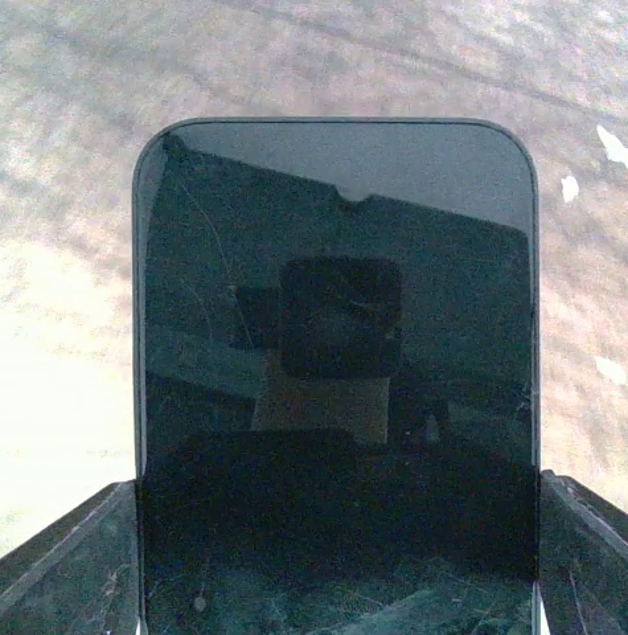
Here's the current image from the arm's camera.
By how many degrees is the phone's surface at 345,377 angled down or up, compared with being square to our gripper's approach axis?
26 degrees up

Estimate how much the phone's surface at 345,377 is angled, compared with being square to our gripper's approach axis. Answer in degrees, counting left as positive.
0

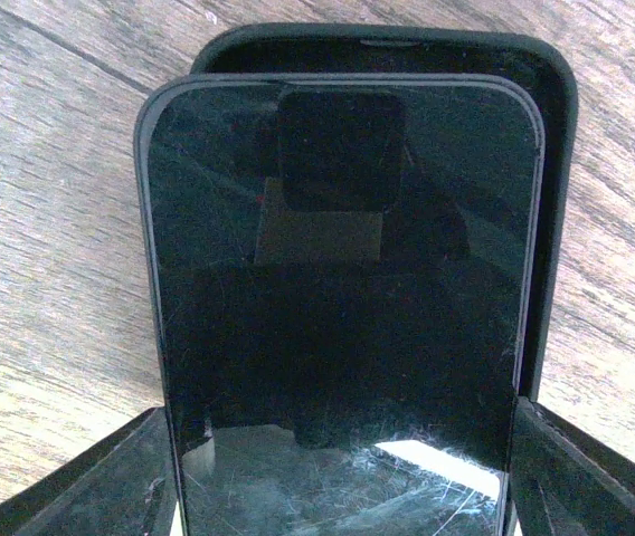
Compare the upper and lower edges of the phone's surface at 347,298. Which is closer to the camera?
Upper

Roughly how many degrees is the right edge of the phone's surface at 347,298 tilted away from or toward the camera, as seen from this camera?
4 degrees away

